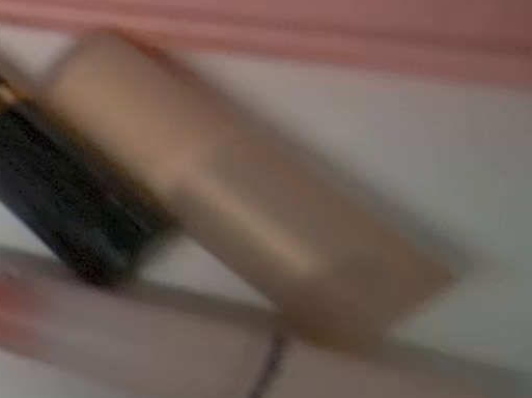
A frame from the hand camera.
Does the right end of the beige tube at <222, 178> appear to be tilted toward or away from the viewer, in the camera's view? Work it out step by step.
Ends: right <393, 334>; left <76, 45>
Axis, left to right (right, down, forward): x=0.64, y=0.74, z=-0.21
Result: toward
